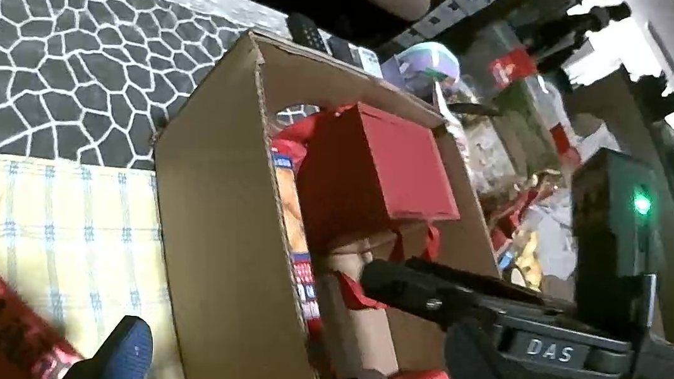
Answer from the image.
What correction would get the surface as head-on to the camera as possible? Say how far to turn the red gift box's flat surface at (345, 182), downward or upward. turn it 5 degrees down
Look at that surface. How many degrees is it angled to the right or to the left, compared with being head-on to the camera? 40 degrees left
